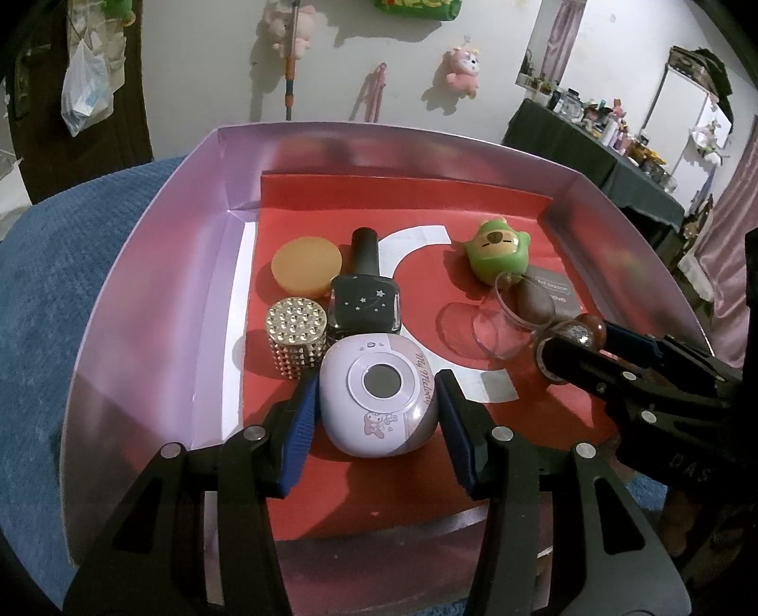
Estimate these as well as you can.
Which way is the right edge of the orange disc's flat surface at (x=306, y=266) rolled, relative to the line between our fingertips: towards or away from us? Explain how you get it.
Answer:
Normal (right, down, forward): [0.17, -0.50, -0.85]
Line between the fingertips: [1.00, 0.01, 0.02]
Result: Away
